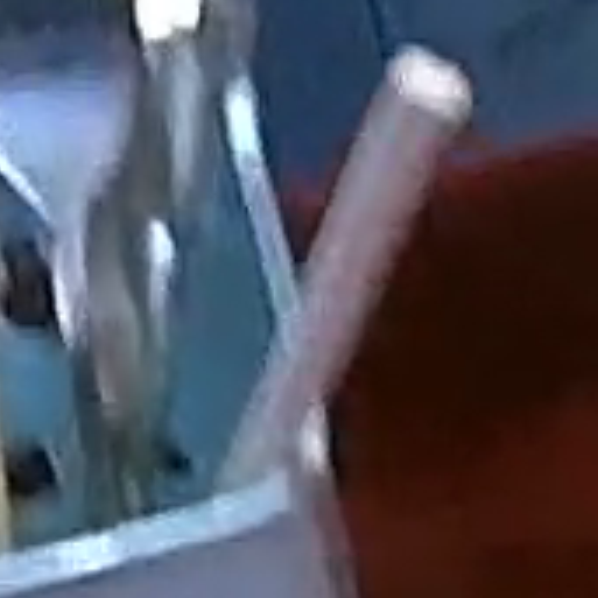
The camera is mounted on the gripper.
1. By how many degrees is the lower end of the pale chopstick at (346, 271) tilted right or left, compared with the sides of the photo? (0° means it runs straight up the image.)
23 degrees left
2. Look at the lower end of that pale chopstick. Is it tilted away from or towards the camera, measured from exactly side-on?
Away
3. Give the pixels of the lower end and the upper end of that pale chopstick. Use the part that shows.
(252, 489) and (438, 53)
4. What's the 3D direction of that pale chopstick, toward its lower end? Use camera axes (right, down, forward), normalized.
(-0.28, 0.68, 0.68)
